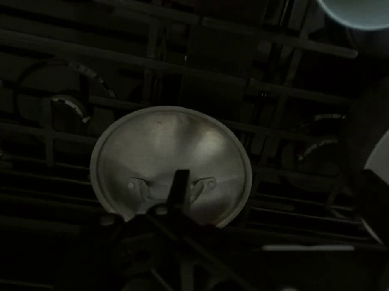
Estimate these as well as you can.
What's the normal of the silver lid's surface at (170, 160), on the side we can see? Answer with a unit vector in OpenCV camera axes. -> (-0.08, 0.43, -0.90)
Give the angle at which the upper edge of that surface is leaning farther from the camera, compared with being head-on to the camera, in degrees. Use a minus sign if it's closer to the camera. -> -29
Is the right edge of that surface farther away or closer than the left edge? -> closer
